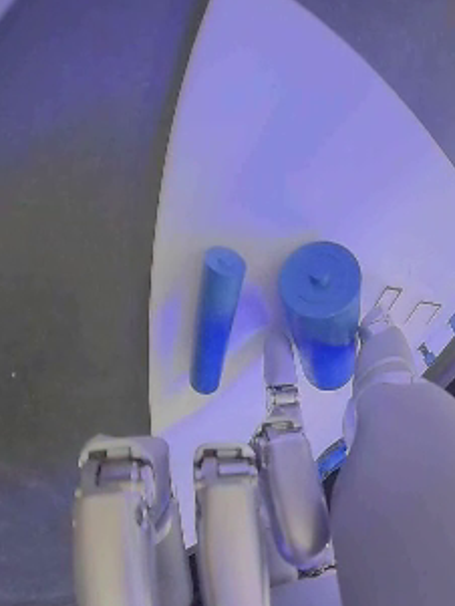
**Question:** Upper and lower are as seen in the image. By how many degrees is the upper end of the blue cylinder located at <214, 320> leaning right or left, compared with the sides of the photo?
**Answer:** Right by 9 degrees

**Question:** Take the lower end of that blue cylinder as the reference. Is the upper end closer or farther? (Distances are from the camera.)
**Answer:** Closer

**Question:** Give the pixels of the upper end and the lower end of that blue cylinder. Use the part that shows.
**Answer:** <227, 248> and <204, 393>

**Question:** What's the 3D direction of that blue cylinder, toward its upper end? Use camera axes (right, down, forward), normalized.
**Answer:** (0.19, -0.81, -0.56)

